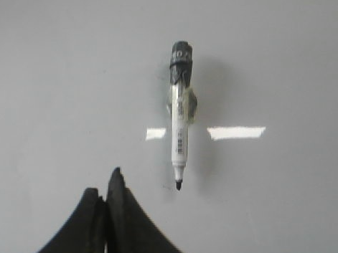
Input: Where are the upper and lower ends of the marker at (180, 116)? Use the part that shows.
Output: (182, 41) and (178, 189)
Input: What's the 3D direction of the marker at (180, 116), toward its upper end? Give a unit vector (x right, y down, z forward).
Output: x=0.02, y=-1.00, z=-0.03
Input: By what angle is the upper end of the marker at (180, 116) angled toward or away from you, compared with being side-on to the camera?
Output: 0 degrees.
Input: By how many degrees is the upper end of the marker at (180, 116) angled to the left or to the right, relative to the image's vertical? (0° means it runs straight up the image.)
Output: 1 degree right.
